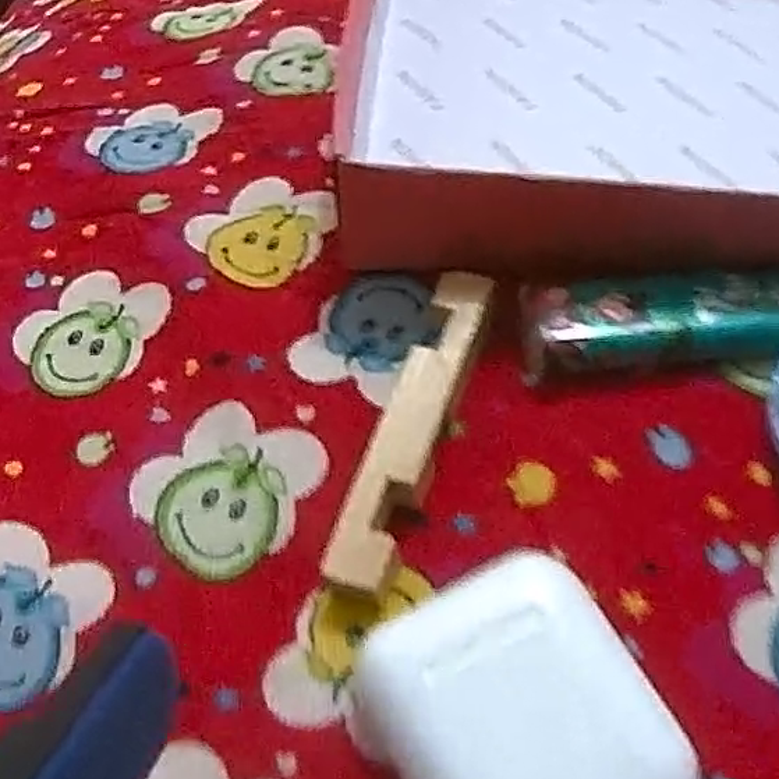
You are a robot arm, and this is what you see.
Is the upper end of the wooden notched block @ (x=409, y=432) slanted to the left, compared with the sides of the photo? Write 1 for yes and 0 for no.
0
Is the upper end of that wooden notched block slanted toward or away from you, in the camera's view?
Away
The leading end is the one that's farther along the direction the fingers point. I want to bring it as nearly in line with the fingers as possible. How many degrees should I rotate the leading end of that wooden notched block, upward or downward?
Turn it down by 41°
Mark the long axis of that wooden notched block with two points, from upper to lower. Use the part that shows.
(x=481, y=276) and (x=338, y=589)
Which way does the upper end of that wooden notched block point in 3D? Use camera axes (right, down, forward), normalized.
x=0.39, y=-0.78, z=0.49
